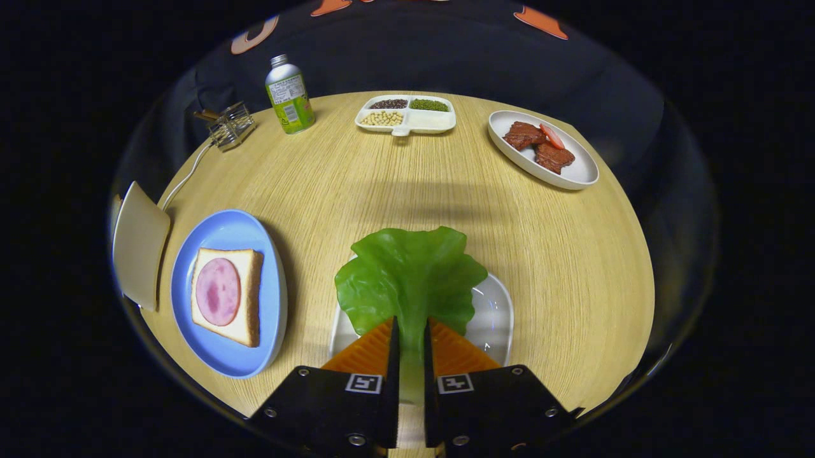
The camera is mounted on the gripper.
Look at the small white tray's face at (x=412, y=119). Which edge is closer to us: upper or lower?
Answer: Lower.
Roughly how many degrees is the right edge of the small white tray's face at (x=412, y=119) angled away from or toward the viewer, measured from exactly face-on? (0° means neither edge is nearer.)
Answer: 2° toward.
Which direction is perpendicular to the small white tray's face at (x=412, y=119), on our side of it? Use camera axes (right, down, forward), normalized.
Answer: (-0.04, -0.47, -0.88)
